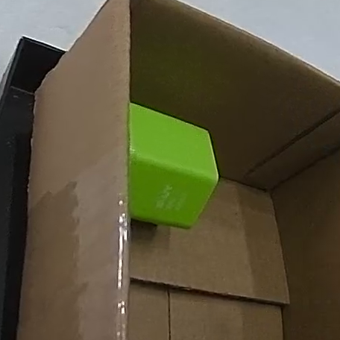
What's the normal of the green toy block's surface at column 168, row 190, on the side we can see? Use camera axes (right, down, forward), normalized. [0.16, 0.70, -0.70]
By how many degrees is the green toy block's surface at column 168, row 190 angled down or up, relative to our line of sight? 47 degrees down
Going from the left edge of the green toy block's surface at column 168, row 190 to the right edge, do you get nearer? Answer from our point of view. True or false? False
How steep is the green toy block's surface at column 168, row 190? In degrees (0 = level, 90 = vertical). 74 degrees
